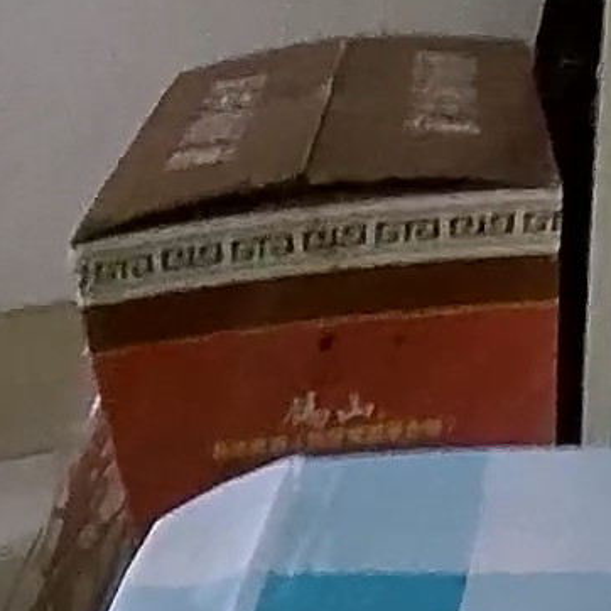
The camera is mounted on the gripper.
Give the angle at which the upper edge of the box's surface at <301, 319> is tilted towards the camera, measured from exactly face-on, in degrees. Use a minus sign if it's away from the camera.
25
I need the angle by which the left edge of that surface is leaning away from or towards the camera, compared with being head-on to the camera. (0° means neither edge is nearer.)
Away by 6°.
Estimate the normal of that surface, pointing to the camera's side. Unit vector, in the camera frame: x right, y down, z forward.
(-0.10, 0.41, -0.91)
